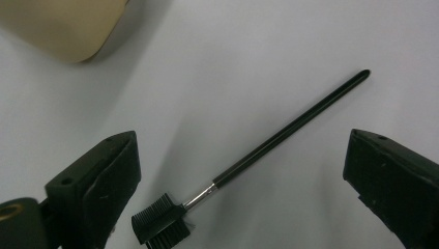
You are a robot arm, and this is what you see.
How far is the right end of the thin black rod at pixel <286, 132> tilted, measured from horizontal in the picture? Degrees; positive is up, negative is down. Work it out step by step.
Ends: right <369, 71>; left <215, 184>
Result: 36
